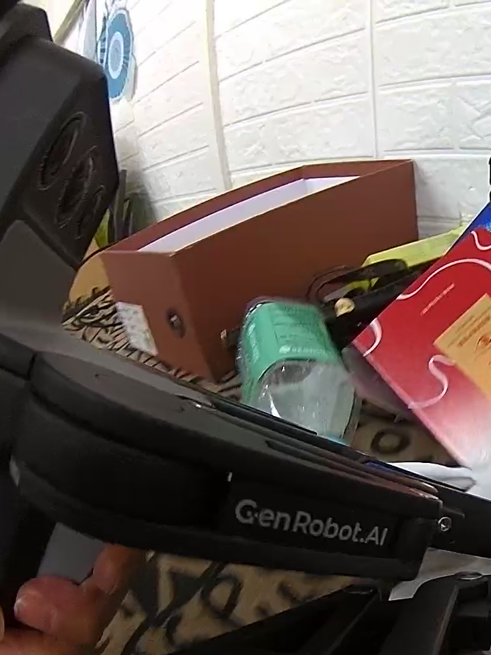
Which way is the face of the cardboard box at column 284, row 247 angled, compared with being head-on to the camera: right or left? right
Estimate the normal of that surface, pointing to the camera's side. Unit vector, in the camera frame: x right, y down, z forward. (0.58, 0.19, -0.79)
